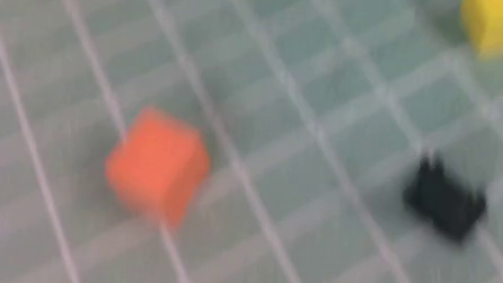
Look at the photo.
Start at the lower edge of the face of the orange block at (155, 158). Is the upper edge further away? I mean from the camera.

Yes.

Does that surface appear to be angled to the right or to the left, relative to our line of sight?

Left.

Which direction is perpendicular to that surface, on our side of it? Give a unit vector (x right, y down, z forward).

(-0.11, -0.42, -0.90)

